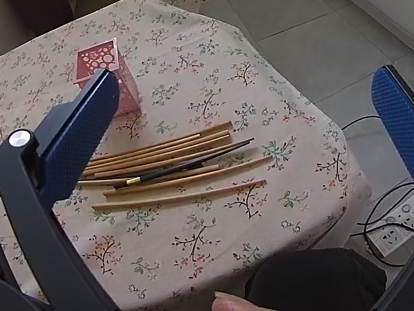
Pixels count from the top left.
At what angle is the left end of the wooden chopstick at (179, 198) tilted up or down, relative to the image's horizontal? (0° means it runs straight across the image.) down by 8 degrees
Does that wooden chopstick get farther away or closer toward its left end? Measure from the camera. farther away
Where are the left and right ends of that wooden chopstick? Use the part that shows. (91, 205) and (266, 180)
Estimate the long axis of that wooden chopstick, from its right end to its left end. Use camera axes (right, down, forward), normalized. [-0.97, 0.22, 0.10]
